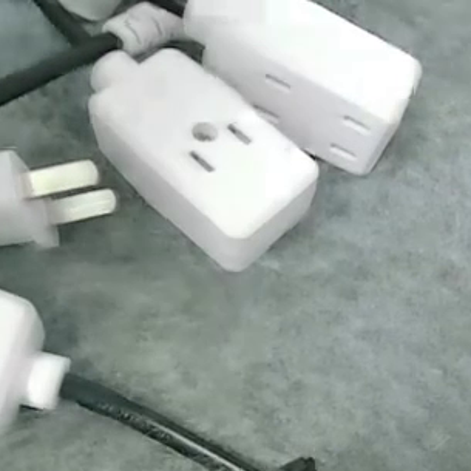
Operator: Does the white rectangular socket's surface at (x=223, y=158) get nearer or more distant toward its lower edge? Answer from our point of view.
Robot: nearer
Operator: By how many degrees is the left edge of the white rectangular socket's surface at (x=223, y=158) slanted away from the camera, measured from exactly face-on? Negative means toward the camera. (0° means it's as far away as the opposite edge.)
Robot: -1
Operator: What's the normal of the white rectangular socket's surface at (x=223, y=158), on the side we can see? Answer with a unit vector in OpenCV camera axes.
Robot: [0.02, -0.51, -0.86]
